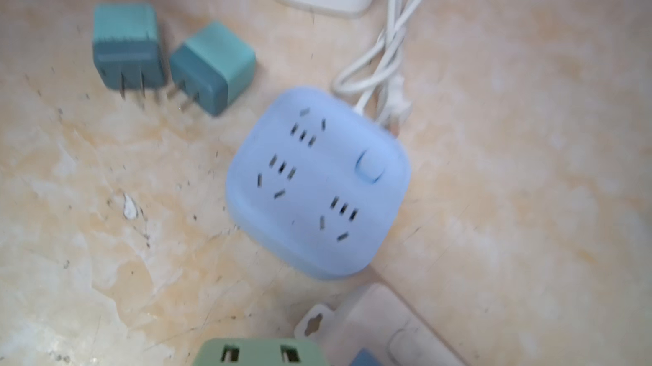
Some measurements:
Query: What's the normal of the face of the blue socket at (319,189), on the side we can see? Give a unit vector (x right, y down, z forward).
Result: x=0.33, y=-0.40, z=-0.86
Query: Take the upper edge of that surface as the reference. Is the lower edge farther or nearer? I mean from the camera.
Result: nearer
